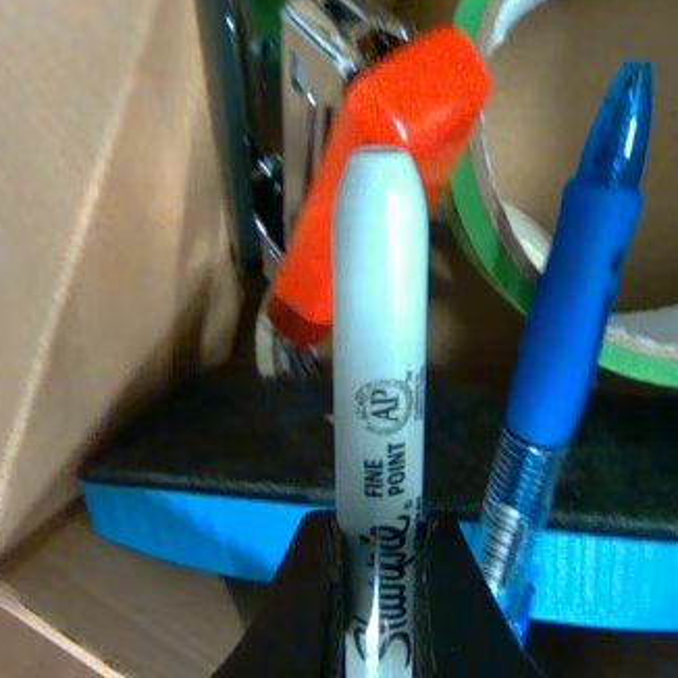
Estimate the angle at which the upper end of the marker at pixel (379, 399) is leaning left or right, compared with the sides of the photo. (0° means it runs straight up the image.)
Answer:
left by 1°
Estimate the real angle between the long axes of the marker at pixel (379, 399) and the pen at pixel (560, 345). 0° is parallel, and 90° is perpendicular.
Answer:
10°
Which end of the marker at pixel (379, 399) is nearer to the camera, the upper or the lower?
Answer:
the upper end
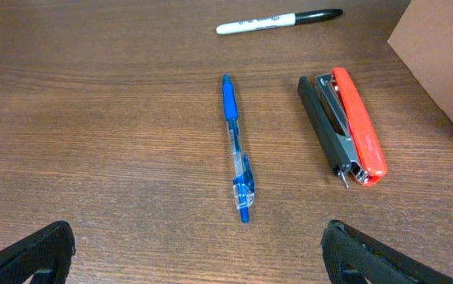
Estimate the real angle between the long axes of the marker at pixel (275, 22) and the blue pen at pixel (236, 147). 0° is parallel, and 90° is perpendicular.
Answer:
86°
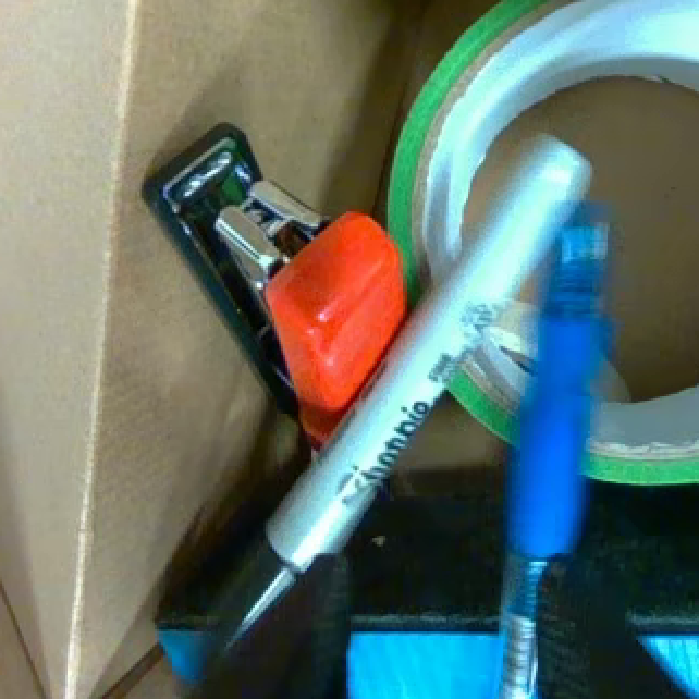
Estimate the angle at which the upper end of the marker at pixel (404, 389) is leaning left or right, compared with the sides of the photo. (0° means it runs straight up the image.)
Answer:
right by 35°
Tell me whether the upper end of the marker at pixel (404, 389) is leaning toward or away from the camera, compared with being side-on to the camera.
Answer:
toward the camera
